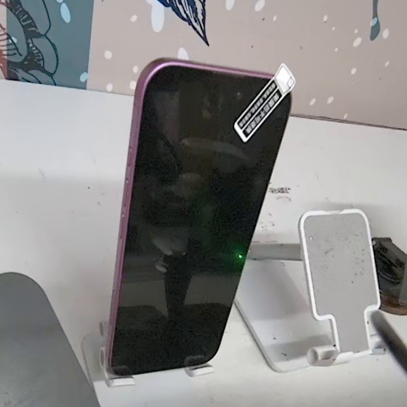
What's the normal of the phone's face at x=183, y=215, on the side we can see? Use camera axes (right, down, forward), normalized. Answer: (0.46, 0.39, -0.80)
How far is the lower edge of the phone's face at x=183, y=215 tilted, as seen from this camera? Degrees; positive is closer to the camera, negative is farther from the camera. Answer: -26
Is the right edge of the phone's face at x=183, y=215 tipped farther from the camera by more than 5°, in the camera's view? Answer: Yep
